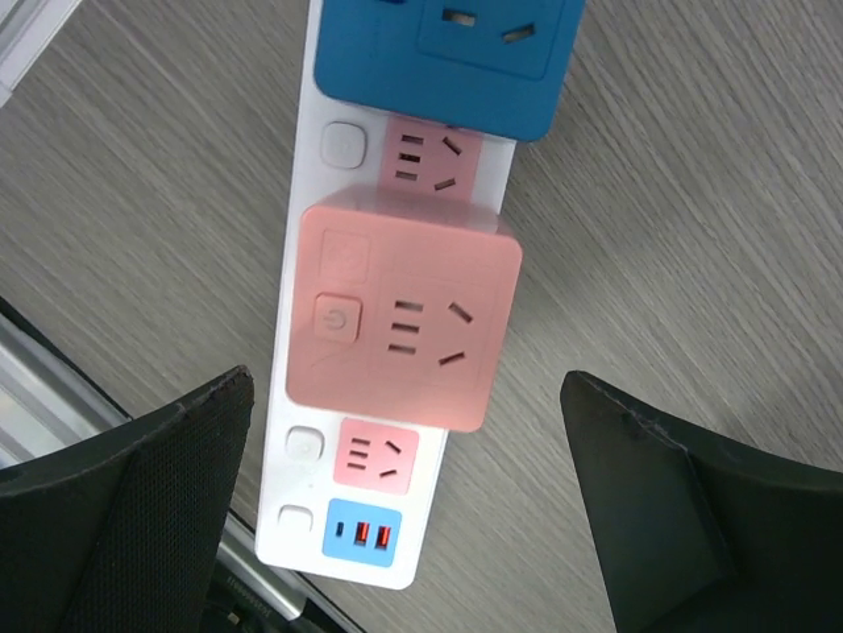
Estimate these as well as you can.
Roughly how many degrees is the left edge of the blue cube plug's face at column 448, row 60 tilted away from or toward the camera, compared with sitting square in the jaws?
2° away from the camera
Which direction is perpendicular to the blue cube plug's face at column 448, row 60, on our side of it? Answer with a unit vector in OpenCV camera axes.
[-0.03, 0.34, -0.94]
